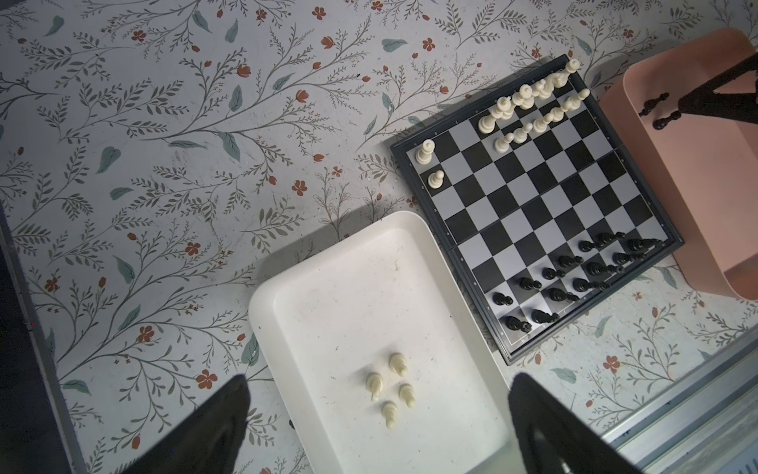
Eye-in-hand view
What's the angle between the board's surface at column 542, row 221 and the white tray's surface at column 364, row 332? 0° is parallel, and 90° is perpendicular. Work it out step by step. Normal (right, down, forward): [0.07, -0.14, -0.99]
Other normal: [0.06, -0.14, -0.99]
Result: 1 deg.
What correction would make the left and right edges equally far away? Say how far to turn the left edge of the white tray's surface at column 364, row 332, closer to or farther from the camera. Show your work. Normal (right, down, forward): [0.06, -0.14, -0.99]
Result: Turn it farther from the camera by 1 deg.
